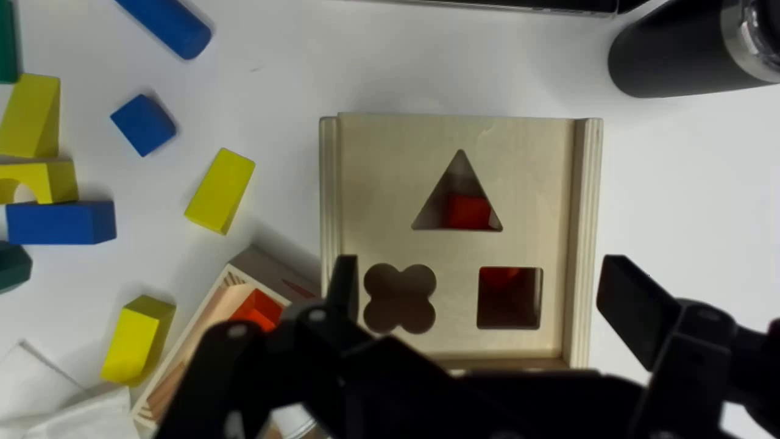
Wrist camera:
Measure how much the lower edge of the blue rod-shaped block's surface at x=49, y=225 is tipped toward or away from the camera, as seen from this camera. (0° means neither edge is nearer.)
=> away by 12 degrees
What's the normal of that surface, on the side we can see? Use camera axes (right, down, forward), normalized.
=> [0.05, 0.16, -0.99]
